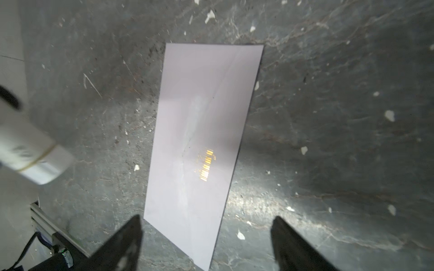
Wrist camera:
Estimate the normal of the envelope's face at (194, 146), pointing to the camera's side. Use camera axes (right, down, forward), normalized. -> [-0.43, 0.08, -0.90]
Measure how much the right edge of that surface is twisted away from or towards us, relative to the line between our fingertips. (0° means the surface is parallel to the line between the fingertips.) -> 29° towards us
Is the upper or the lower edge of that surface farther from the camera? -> the lower edge
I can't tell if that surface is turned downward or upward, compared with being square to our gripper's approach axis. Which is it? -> upward
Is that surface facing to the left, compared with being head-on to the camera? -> yes
